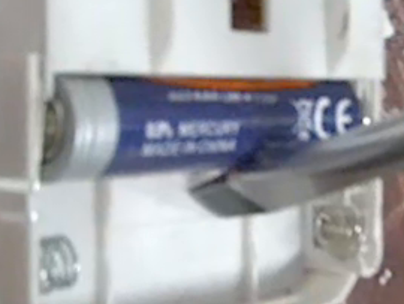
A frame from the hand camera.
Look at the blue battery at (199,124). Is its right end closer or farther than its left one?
Farther.
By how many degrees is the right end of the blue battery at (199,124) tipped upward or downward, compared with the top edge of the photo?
Up by 5 degrees.
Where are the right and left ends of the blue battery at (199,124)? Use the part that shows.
(367,110) and (35,138)
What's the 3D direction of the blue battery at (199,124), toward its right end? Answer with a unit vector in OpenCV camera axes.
[0.73, -0.08, 0.68]
